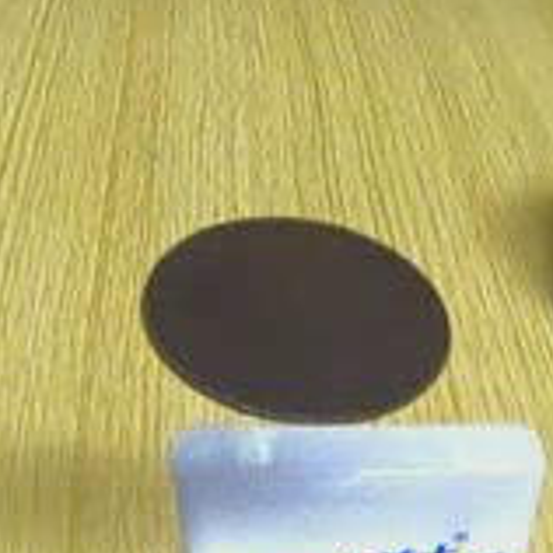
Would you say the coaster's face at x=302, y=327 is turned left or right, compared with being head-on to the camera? right
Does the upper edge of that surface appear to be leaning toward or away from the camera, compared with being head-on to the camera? away
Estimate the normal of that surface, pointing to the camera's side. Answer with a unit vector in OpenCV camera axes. (0.15, -0.73, -0.67)
